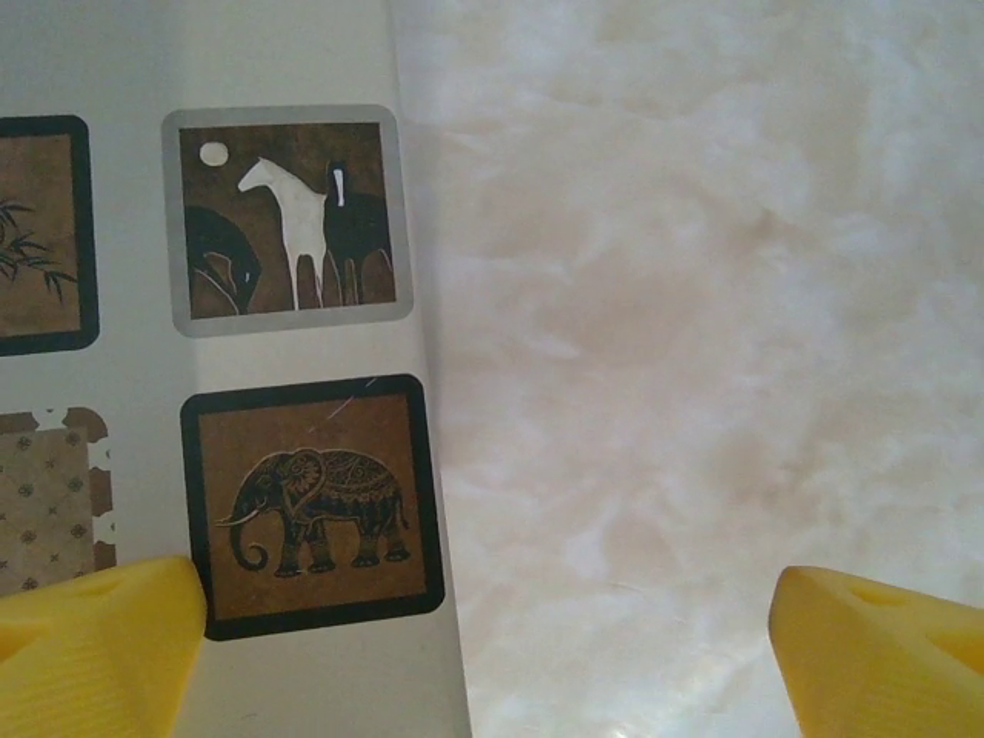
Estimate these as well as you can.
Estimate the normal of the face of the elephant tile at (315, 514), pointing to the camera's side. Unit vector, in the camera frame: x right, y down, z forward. [0.15, -0.12, -0.98]
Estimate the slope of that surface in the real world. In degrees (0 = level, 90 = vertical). 0°.
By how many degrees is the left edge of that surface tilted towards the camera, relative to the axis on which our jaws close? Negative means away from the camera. 8
